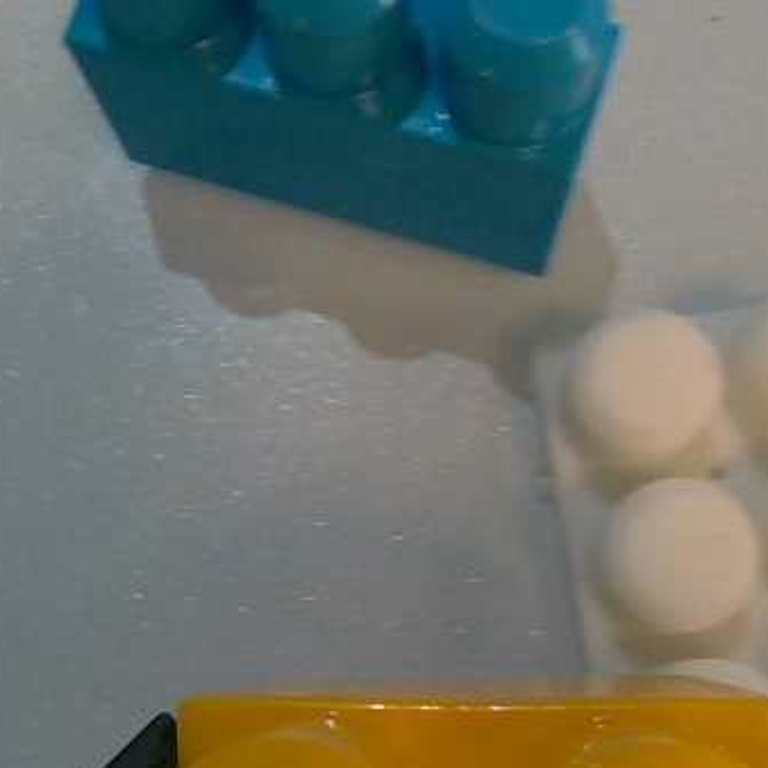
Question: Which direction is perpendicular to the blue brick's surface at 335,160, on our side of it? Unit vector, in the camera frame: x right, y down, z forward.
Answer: x=-0.32, y=0.90, z=-0.31

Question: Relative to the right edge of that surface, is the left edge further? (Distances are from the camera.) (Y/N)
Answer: Y

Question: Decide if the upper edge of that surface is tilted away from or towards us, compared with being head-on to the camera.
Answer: towards us

